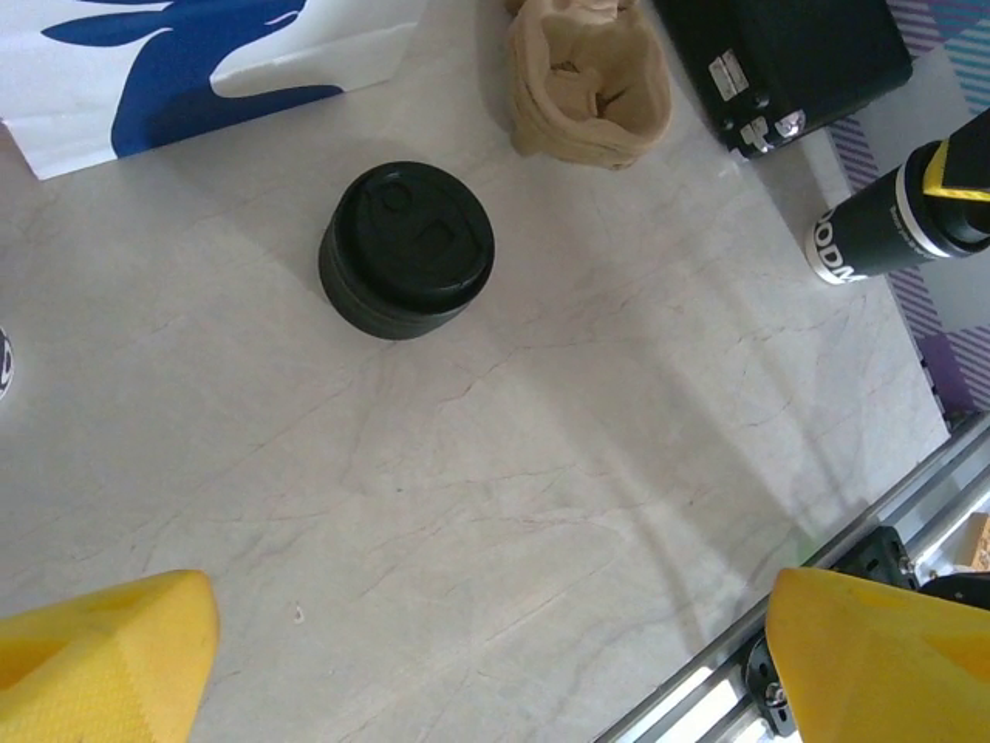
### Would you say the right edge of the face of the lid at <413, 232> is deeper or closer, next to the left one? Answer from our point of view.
deeper

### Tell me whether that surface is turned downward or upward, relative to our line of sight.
up

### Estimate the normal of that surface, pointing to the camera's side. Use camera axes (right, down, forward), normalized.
[0.37, -0.23, -0.90]

